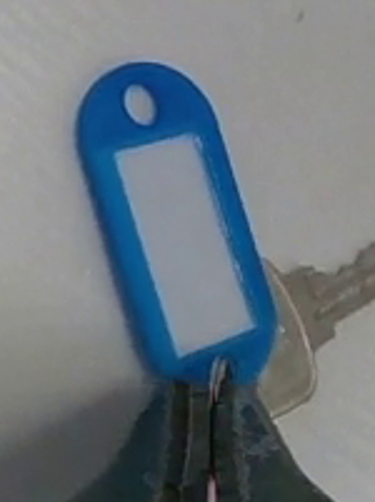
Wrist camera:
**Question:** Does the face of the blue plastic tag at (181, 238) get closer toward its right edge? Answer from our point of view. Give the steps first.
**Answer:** Normal (right, down, forward): x=0.52, y=-0.14, z=-0.84
Result: No.

